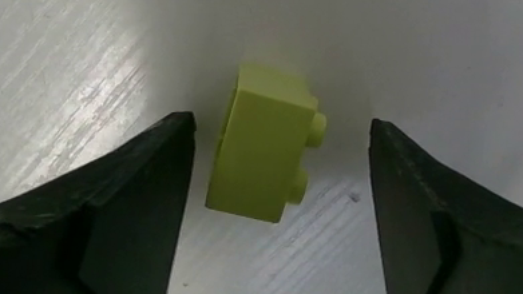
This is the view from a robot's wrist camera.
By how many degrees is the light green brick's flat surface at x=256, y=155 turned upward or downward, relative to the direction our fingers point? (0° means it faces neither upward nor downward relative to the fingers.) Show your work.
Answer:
Normal (right, down, forward): x=0.00, y=0.37, z=-0.93
Fingers: x=0.05, y=-0.85, z=0.52
Result: 37° upward
